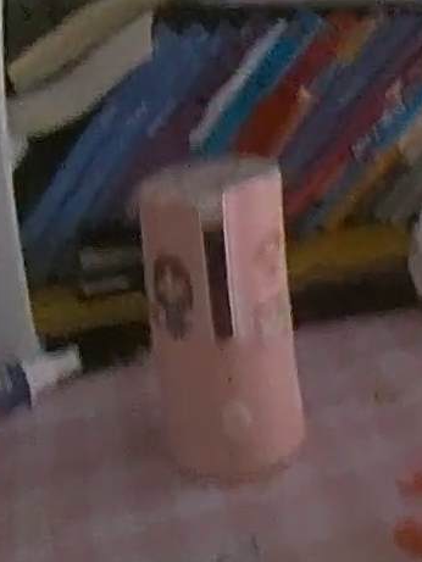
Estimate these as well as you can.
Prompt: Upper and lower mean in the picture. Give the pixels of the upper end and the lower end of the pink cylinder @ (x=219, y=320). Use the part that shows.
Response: (x=211, y=159) and (x=238, y=480)

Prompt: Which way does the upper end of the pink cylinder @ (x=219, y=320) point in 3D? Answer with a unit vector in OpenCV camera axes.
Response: x=-0.09, y=-0.94, z=-0.33

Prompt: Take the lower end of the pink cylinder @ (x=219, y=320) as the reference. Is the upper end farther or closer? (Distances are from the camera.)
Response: Closer.

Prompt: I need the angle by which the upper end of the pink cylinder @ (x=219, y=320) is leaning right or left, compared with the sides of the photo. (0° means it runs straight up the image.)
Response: Left by 5 deg.

